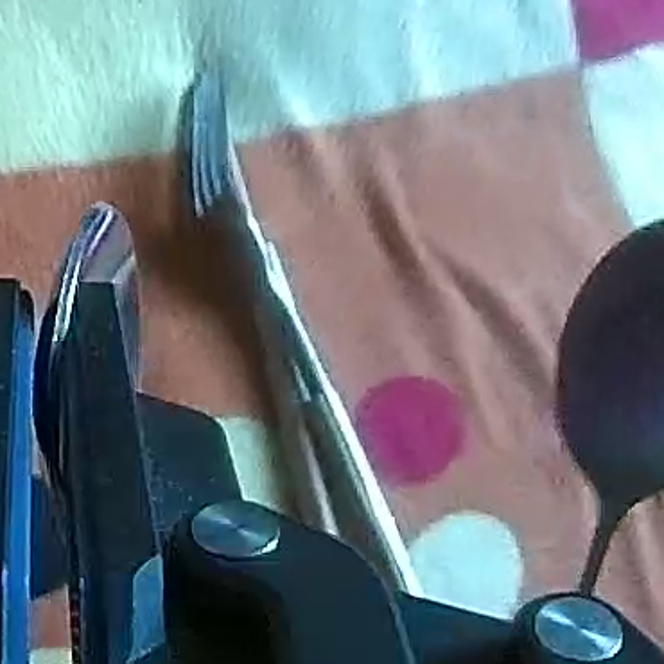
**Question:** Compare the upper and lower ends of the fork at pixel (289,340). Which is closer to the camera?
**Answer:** Lower

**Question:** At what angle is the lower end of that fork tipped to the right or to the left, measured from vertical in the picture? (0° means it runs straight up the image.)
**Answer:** Right by 24°

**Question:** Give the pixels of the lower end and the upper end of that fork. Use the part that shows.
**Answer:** (402,601) and (169,80)

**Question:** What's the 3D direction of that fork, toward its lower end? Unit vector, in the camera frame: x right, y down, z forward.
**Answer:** [0.42, 0.87, -0.26]

